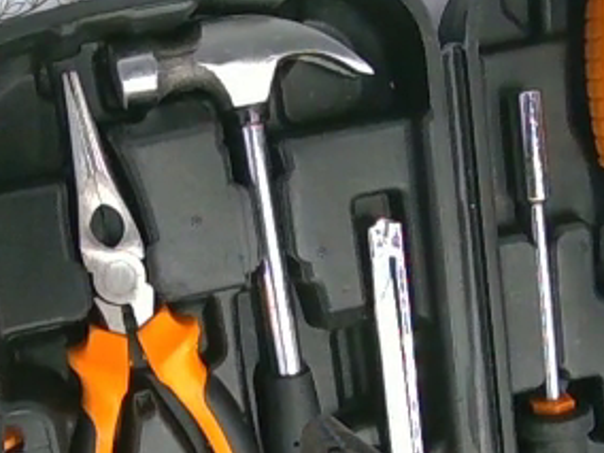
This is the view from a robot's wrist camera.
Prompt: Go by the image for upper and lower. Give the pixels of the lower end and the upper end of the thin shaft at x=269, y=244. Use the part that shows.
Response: x=288, y=376 and x=250, y=109

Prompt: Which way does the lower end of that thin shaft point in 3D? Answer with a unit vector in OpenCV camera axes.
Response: x=0.14, y=0.97, z=0.19

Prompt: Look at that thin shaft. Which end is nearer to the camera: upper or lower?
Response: Upper

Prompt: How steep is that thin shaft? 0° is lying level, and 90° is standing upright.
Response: 3 degrees

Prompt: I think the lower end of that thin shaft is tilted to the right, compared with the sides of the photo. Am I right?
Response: Yes

